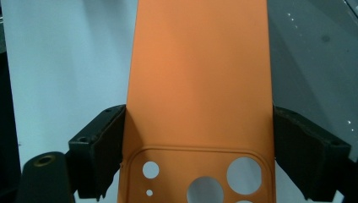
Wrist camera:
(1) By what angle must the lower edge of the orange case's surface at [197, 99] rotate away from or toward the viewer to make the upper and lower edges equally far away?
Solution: Turn it away from the viewer by 12°.
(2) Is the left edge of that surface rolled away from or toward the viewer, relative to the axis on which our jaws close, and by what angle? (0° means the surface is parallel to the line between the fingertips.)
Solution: Away from the viewer by 1°.
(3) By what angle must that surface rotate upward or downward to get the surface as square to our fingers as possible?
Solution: Turn it downward by 29°.
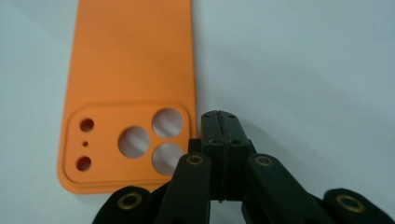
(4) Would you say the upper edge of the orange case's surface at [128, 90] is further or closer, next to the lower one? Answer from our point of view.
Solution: Further.
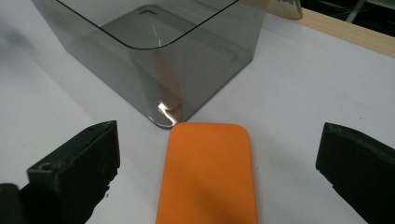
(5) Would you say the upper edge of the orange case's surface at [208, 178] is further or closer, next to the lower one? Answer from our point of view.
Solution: Further.
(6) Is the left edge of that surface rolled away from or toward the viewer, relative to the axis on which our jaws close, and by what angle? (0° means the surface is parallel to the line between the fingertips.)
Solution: Away from the viewer by 1°.
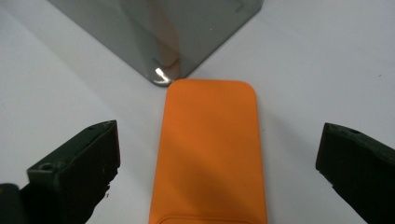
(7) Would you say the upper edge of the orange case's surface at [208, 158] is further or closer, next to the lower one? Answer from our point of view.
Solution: Further.
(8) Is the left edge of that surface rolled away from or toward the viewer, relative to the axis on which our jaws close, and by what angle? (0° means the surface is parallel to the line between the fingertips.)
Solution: 0°.
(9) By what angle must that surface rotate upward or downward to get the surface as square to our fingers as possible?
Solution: Turn it downward by 45°.
